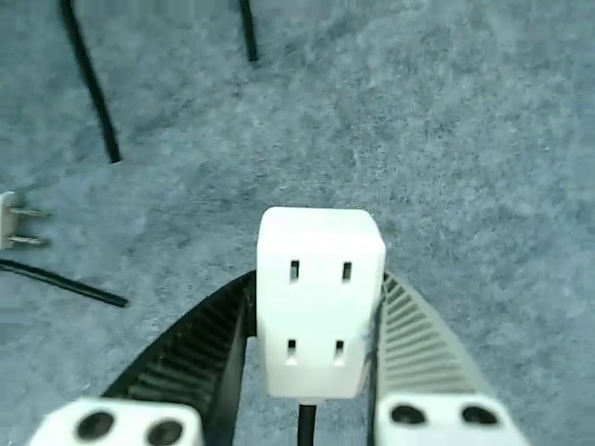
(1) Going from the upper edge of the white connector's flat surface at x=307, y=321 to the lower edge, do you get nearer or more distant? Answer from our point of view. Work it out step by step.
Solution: Normal (right, down, forward): x=-0.04, y=0.42, z=-0.91
Result: more distant
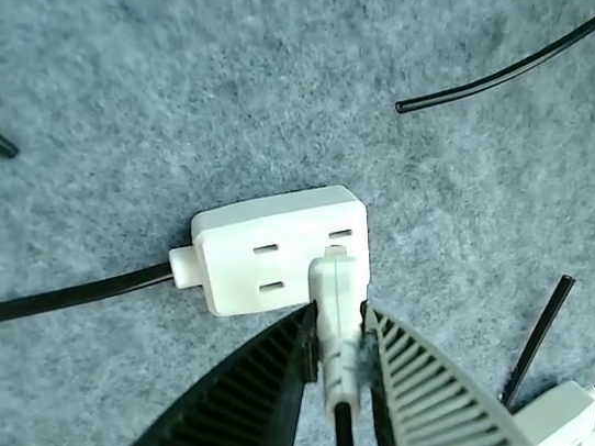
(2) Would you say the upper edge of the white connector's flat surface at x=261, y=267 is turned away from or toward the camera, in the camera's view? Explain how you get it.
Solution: Normal (right, down, forward): x=0.32, y=0.30, z=-0.90
Result: toward
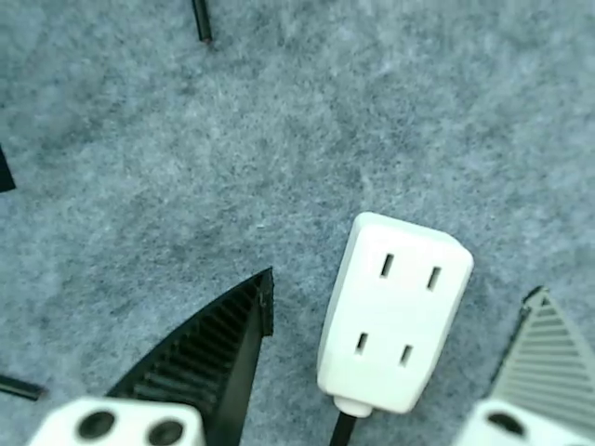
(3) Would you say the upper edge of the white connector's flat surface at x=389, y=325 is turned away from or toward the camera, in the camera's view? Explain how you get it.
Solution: Normal (right, down, forward): x=-0.07, y=0.19, z=-0.98
Result: toward
